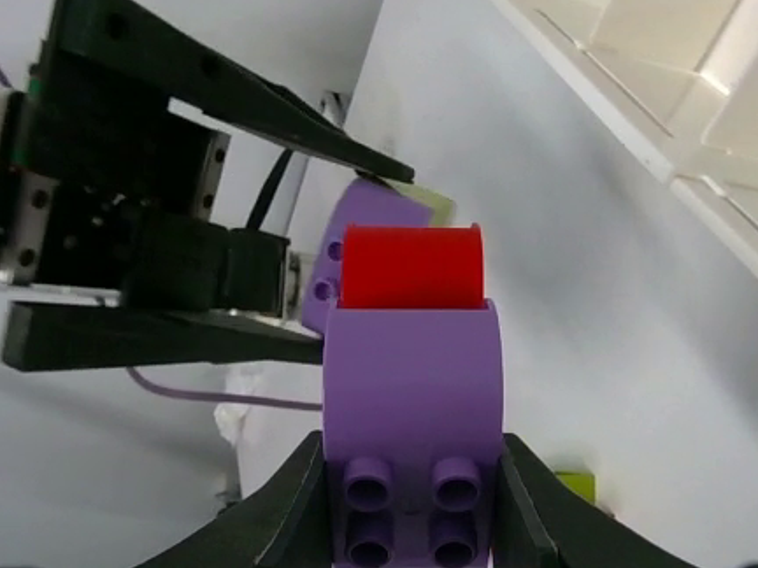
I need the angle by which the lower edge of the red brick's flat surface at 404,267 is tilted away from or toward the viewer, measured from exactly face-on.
38° toward the viewer.
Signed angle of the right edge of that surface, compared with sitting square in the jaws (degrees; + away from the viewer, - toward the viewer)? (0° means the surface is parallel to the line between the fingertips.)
2
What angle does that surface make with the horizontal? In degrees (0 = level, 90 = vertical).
67°.
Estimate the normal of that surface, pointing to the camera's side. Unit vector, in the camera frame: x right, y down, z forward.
[-0.02, -0.59, -0.81]
